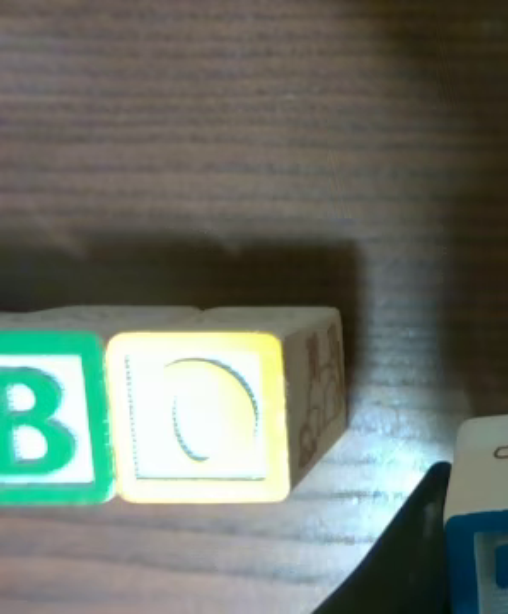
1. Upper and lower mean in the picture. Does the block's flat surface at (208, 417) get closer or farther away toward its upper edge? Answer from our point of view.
Closer
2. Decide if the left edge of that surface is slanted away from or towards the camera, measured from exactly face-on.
Away
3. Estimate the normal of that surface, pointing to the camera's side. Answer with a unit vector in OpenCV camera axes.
[-0.43, 0.14, -0.89]
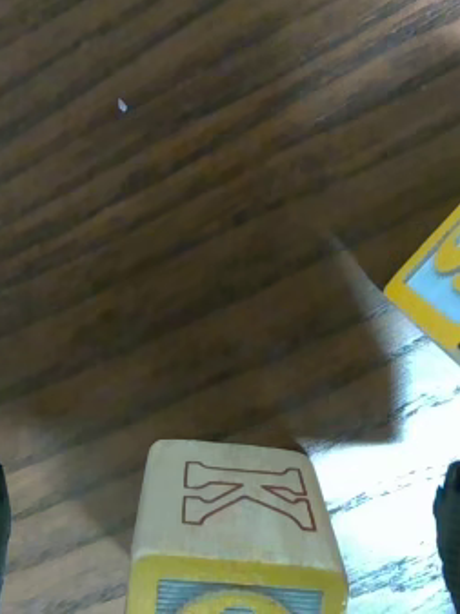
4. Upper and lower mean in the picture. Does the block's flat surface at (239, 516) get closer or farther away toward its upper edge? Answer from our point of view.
Farther away
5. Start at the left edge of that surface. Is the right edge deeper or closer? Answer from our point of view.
Deeper
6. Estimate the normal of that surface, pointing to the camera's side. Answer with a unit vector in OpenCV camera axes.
[0.11, -0.95, -0.31]
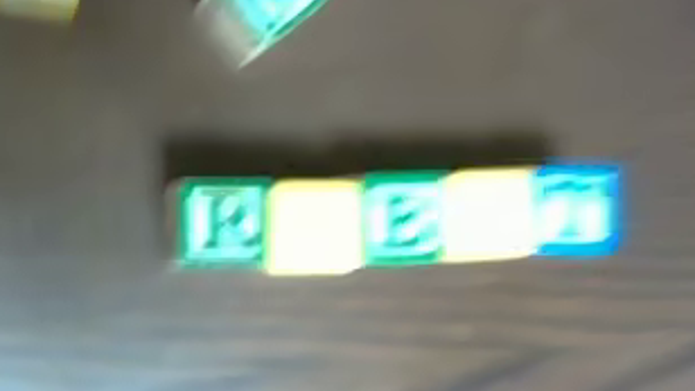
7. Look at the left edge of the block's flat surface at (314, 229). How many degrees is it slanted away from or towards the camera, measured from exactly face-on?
22 degrees towards
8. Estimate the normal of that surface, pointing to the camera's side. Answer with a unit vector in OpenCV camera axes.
[0.41, -0.02, -0.91]
